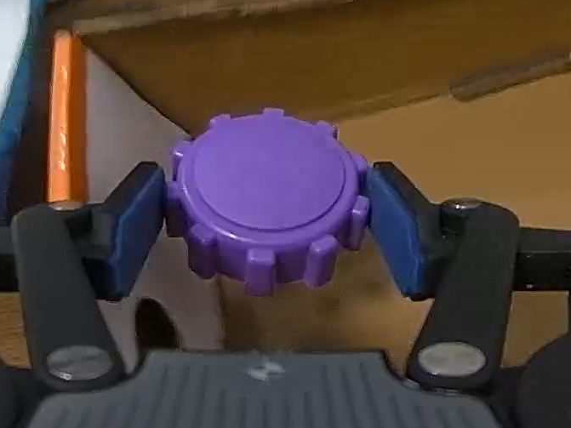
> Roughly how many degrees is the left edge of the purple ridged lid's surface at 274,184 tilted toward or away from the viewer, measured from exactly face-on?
Toward by 2°
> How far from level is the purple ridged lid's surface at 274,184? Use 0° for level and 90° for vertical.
7°
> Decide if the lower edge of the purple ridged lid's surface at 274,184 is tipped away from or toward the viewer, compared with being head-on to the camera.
Toward
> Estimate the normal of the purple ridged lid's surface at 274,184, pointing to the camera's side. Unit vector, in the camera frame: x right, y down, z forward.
x=0.05, y=-0.54, z=-0.84
